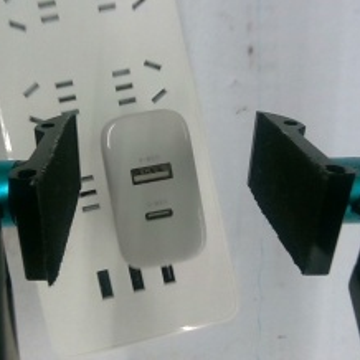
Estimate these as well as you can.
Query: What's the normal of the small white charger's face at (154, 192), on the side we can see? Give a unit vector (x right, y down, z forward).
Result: (0.17, 0.05, -0.98)
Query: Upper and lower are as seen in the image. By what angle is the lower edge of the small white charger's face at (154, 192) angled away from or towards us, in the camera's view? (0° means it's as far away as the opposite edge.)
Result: away from us by 5 deg
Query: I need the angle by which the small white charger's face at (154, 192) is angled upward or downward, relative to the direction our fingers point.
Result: upward by 18 deg
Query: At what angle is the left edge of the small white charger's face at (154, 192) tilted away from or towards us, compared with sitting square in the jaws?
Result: towards us by 2 deg
